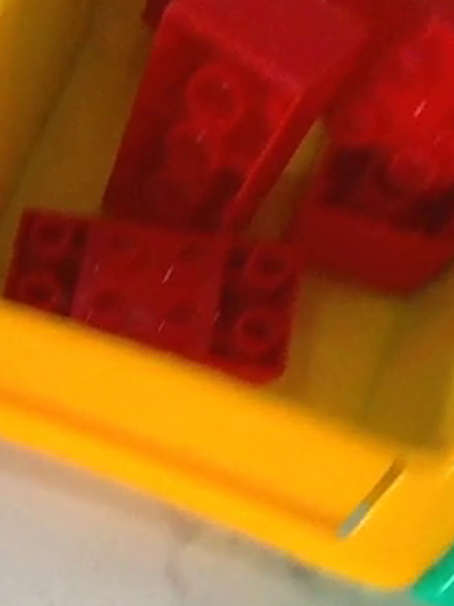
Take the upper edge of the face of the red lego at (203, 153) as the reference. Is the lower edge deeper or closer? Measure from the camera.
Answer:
Deeper.
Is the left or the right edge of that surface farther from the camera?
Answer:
The left edge.
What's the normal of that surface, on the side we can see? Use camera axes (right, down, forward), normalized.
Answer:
(-0.43, 0.66, -0.62)
